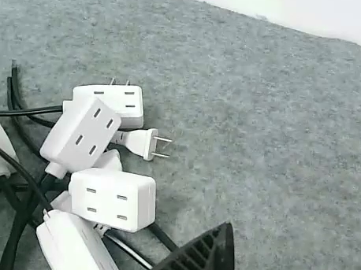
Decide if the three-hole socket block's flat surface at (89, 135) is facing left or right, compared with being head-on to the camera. Right
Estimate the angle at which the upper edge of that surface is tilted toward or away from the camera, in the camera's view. 5 deg toward the camera
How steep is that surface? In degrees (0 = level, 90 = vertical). 61 deg
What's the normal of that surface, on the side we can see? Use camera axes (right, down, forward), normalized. (0.74, 0.07, -0.67)
